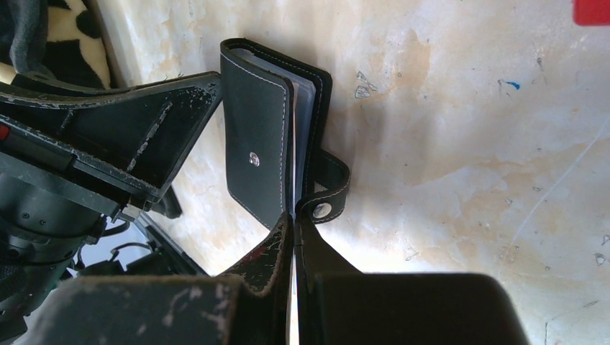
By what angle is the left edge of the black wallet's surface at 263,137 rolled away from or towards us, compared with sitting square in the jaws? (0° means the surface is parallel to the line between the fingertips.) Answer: away by 46°
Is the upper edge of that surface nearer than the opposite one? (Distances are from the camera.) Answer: yes
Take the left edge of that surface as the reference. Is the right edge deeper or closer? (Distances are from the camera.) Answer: closer
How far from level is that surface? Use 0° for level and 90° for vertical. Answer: 2°
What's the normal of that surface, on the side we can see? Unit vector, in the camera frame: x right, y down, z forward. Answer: (-0.72, 0.31, -0.62)
